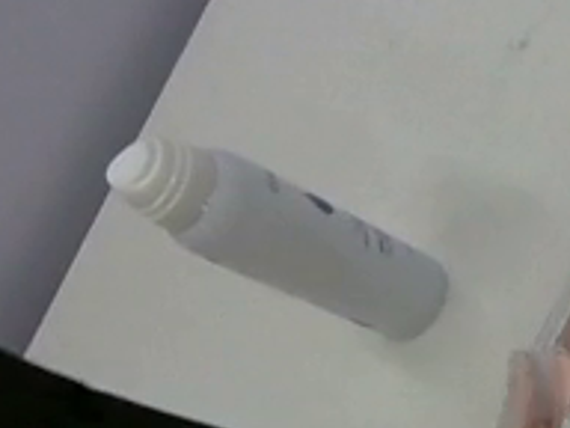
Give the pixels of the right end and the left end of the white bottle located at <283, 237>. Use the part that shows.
<440, 311> and <113, 157>
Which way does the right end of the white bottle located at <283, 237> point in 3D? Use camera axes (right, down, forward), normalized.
[0.75, 0.37, 0.55]
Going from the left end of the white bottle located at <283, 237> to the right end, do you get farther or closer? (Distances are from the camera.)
farther
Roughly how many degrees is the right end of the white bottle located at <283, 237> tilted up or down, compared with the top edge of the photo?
25° down
